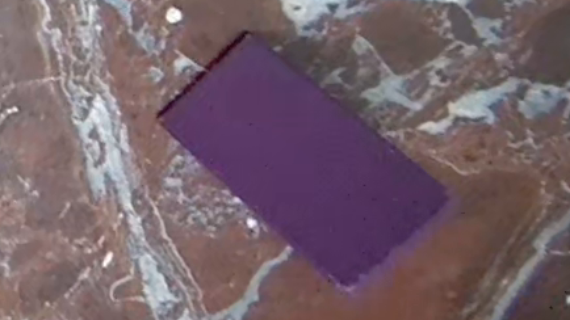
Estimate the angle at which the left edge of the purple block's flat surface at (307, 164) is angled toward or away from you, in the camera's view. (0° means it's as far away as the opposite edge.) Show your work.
Normal (right, down, forward): x=0.06, y=0.01, z=-1.00
Result: toward by 4°
